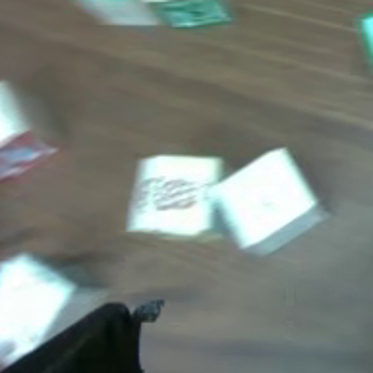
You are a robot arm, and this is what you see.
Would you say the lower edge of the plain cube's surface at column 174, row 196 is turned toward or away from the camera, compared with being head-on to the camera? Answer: Toward
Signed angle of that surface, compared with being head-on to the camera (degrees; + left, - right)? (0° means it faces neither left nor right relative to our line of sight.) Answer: 26
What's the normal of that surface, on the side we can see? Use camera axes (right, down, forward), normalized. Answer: (-0.42, -0.19, -0.89)
